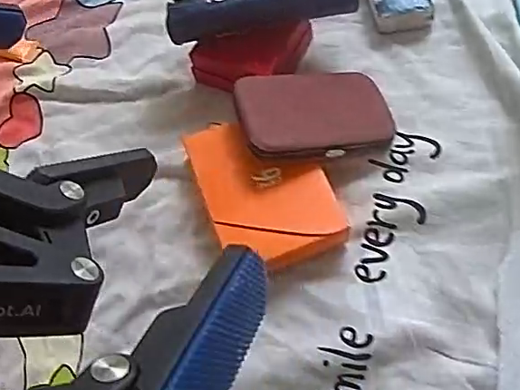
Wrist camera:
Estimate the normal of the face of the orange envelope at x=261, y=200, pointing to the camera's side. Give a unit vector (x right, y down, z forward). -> [-0.10, -0.44, -0.89]
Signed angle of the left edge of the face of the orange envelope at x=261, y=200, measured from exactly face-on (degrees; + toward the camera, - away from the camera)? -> -6
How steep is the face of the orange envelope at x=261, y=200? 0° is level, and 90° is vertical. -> 5 deg.
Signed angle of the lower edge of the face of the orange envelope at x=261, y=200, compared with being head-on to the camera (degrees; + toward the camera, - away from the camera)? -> 25
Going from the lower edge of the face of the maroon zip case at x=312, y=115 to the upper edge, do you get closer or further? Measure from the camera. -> Further.
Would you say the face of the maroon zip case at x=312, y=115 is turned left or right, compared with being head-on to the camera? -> Right.
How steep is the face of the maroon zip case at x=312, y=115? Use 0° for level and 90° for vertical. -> 24 deg.
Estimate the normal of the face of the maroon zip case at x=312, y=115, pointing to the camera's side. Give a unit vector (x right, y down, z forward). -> [0.22, -0.52, -0.82]
